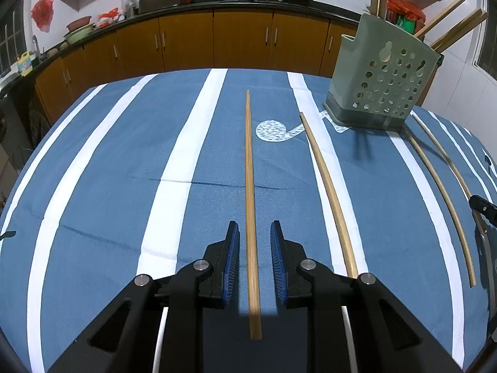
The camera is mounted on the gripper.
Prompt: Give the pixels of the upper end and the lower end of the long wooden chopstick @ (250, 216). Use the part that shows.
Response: (247, 90) and (255, 340)

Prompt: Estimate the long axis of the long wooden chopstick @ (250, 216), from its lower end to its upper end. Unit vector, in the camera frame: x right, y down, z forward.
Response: [-0.02, -0.80, 0.60]

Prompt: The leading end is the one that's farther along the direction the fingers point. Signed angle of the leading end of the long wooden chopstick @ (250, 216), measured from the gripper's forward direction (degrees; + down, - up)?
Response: -35

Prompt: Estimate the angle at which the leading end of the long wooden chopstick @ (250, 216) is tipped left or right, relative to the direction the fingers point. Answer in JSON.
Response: {"direction": "left", "degrees": 2}

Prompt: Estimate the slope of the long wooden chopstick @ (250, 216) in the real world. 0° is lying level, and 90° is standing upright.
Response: 1 degree.

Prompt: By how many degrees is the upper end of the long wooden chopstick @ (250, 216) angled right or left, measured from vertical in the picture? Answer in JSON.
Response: {"direction": "left", "degrees": 2}

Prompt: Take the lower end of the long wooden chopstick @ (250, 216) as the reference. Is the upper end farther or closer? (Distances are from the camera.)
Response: Farther.

